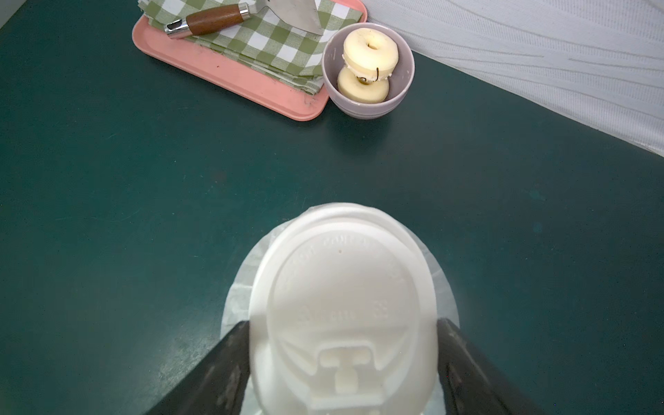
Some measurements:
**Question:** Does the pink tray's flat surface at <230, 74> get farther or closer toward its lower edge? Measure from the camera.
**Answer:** closer

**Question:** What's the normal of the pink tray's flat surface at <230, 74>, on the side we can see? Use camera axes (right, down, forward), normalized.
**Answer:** [0.03, -0.24, -0.97]

